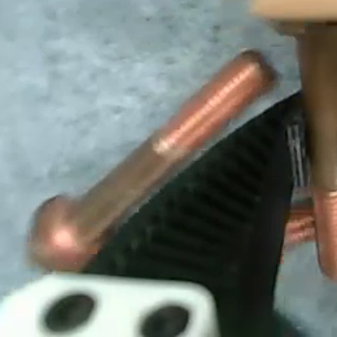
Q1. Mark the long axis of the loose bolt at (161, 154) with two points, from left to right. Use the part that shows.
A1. (34, 264) and (268, 62)

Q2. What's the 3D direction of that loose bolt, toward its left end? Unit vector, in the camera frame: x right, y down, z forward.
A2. (-0.64, 0.55, 0.53)

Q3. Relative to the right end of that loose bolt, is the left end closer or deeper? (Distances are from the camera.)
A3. deeper

